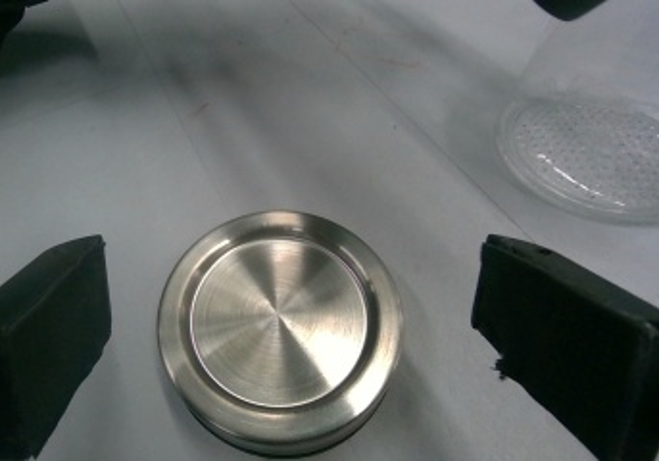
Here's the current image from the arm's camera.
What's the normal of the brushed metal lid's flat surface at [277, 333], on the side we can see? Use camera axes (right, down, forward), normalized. (0.05, -0.53, -0.84)
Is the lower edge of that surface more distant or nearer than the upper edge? nearer
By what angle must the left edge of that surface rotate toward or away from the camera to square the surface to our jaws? turn it 6° toward the camera
